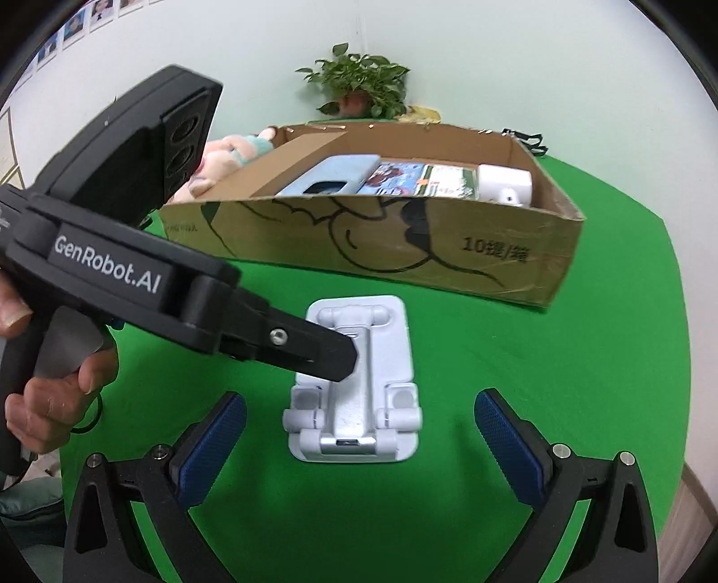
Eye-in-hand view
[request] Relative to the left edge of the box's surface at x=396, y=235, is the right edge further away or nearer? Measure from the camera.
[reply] Nearer.
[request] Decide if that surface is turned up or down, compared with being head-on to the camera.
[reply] Down.
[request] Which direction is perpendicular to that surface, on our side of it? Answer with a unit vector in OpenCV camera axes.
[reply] [-0.31, 0.66, -0.68]
